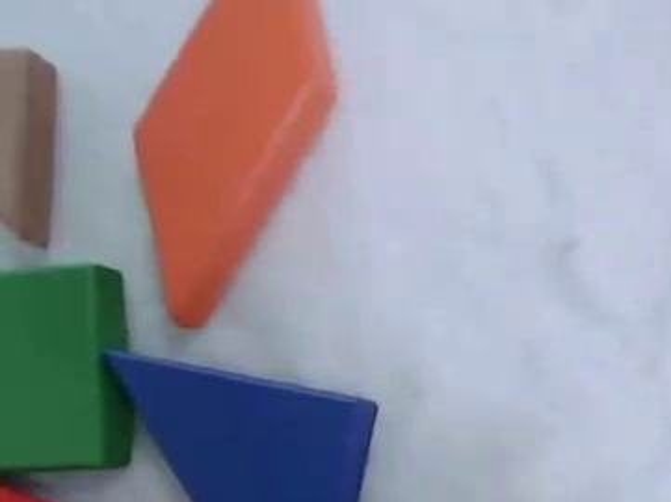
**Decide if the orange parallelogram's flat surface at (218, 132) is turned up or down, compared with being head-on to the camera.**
Up.

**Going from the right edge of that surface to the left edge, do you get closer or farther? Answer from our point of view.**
Farther.

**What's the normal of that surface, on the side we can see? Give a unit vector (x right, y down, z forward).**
(-0.42, -0.25, -0.87)

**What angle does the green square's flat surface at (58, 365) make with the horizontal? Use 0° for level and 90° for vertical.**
1°.

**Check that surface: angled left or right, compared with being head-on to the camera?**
Left.

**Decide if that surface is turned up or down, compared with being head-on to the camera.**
Up.

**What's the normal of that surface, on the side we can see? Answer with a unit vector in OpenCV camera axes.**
(-0.41, -0.25, -0.88)

